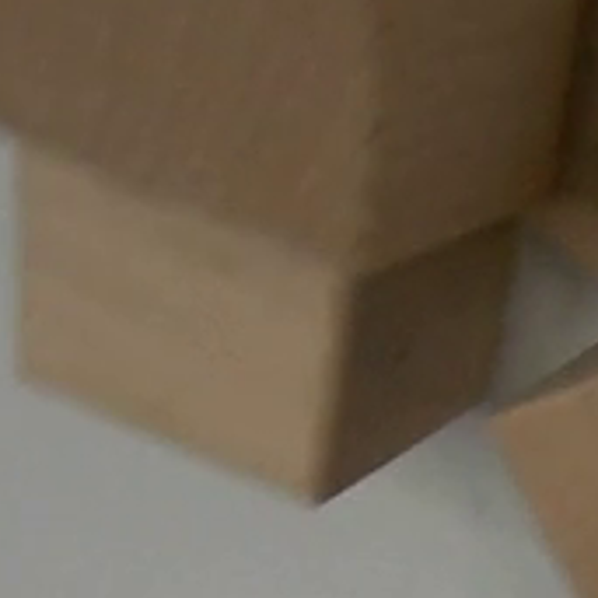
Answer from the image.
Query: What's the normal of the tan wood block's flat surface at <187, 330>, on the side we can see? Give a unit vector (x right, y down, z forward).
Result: (-0.57, 0.31, -0.76)
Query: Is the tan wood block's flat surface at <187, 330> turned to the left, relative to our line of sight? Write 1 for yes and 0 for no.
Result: 1
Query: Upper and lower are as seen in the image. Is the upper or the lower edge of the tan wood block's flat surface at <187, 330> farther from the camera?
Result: lower
